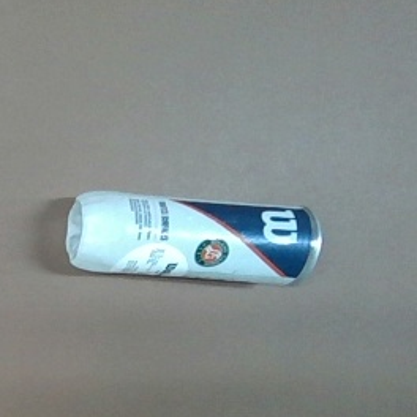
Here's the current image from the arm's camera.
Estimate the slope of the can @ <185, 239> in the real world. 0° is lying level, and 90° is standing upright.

1 deg.

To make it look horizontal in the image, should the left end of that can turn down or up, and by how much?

Turn it 5 deg down.

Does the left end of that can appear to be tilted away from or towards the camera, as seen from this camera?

Towards.

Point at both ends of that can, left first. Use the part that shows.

<67, 230> and <320, 251>

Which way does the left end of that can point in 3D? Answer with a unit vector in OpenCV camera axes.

x=-0.90, y=-0.12, z=-0.41

